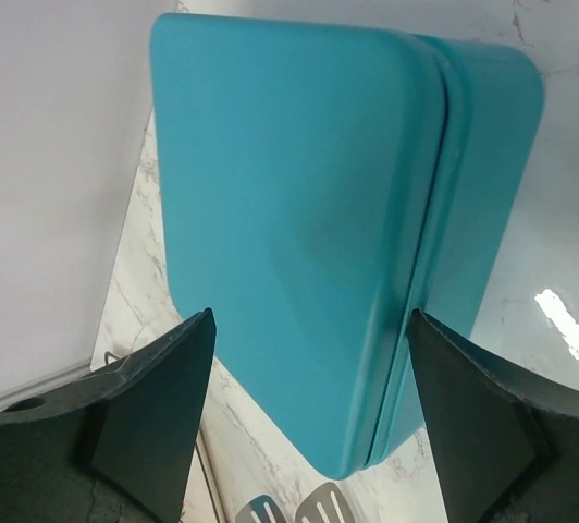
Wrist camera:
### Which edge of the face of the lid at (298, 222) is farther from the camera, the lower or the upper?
The lower edge

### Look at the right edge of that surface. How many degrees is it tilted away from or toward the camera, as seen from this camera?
Toward the camera by 52°

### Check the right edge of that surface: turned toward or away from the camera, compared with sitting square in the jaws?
Toward the camera

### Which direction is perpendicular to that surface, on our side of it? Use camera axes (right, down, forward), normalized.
(-0.79, 0.25, -0.57)

